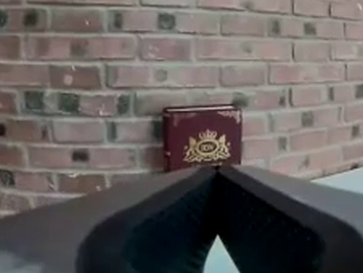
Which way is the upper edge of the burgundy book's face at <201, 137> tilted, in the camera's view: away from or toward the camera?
Toward the camera.

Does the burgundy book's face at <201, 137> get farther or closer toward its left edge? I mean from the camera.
Closer.

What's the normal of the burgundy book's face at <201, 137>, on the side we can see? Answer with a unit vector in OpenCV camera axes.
(0.17, 0.29, -0.94)

